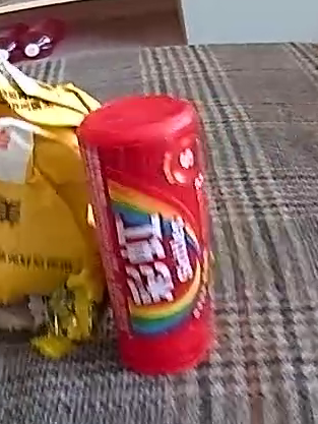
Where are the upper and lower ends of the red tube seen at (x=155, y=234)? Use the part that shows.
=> (x=134, y=95) and (x=171, y=374)
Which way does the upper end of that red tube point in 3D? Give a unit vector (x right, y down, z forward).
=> [-0.10, -0.87, -0.48]
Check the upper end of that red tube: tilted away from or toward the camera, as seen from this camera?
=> toward the camera
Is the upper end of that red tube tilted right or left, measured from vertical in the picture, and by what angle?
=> left by 8 deg
